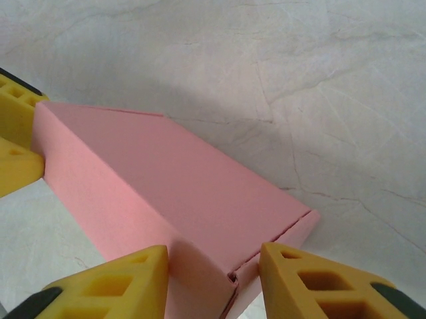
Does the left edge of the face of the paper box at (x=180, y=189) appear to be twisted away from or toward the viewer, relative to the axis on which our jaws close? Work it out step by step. Normal (right, down, forward): (0.36, -0.87, -0.32)
Line between the fingertips: (1.00, -0.01, 0.00)
Result: toward
